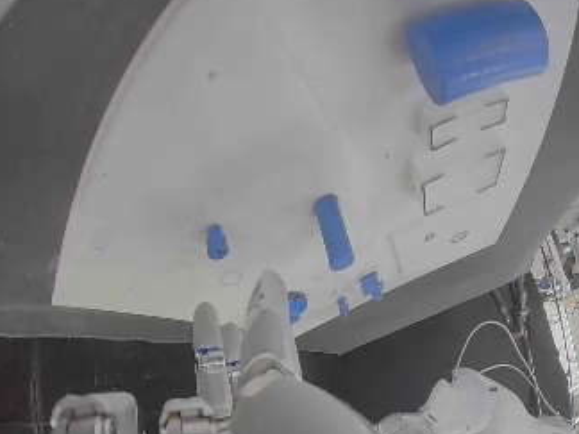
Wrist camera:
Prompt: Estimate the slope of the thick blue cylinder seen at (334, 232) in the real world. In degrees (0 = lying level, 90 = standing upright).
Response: 90 degrees

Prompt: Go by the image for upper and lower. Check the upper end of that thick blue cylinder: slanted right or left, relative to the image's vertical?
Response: left

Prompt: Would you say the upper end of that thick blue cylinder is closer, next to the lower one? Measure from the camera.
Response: nope

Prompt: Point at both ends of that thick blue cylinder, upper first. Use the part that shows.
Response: (323, 196) and (345, 268)

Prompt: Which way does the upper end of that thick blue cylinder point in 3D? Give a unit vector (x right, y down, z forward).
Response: [-0.25, -0.79, 0.57]

